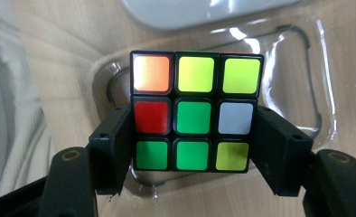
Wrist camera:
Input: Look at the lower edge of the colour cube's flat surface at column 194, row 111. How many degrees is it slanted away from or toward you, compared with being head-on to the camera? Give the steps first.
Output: Normal (right, down, forward): [0.02, 0.20, -0.98]
Result: 12° away from me
